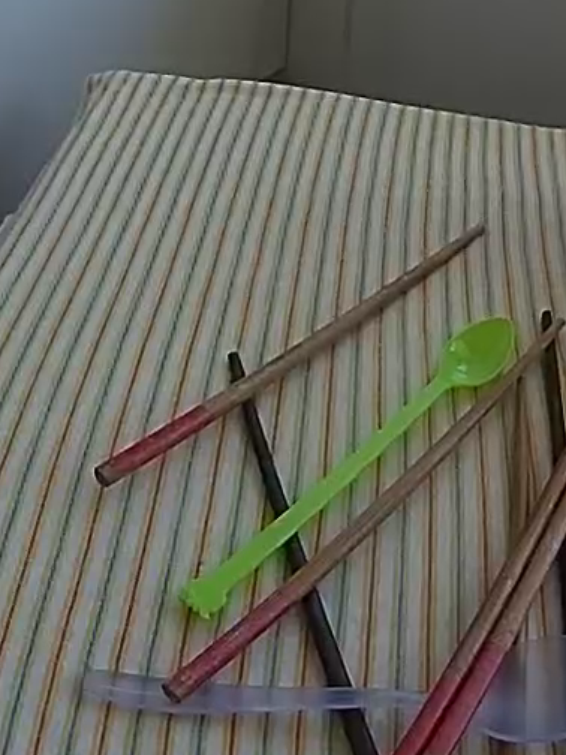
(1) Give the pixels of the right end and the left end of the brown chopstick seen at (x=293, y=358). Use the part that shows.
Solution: (x=485, y=227) and (x=96, y=479)
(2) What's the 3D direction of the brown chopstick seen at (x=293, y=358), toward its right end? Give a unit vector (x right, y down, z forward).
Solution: x=0.69, y=-0.47, z=0.55
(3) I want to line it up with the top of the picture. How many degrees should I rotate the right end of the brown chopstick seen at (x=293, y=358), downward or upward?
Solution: Turn it downward by 33 degrees
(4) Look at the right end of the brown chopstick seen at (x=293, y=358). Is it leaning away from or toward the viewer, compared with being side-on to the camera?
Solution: Away from the viewer
